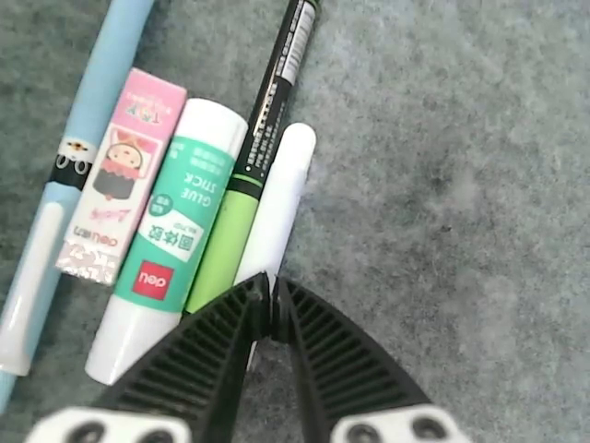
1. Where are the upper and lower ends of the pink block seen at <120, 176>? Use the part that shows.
<157, 76> and <83, 279>
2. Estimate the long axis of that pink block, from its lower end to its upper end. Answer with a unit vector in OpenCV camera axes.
[0.30, -0.95, 0.09]
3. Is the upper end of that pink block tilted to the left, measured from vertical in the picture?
No.
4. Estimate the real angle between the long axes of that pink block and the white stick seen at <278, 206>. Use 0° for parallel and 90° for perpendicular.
1 degree.
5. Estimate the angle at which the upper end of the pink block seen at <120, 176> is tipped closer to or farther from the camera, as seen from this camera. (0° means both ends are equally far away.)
4 degrees farther.
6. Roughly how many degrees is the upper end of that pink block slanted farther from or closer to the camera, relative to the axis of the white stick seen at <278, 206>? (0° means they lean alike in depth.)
0 degrees.
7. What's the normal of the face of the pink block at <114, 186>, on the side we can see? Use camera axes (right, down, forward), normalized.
[0.14, -0.05, -0.99]
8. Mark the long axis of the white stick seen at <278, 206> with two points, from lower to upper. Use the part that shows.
<253, 289> and <303, 123>
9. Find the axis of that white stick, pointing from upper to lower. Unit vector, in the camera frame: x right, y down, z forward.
[-0.29, 0.95, -0.08]
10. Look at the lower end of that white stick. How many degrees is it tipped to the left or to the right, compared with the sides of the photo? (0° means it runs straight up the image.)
17 degrees left.
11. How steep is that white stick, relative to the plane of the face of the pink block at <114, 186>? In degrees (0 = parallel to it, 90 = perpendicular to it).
0 degrees.
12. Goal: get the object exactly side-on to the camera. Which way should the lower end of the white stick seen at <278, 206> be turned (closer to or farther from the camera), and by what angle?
Turn it 6 degrees farther from the camera.
